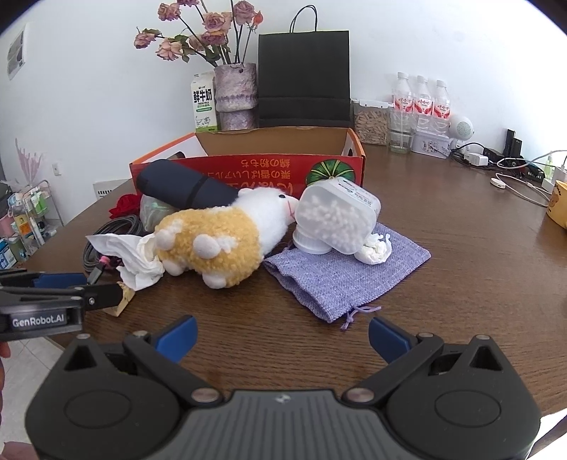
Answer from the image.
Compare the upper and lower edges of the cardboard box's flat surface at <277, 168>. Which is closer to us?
upper
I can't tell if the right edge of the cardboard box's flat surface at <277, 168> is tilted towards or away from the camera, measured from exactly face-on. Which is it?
towards
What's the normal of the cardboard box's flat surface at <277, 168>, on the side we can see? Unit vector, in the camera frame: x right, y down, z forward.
[-0.14, 0.54, -0.83]
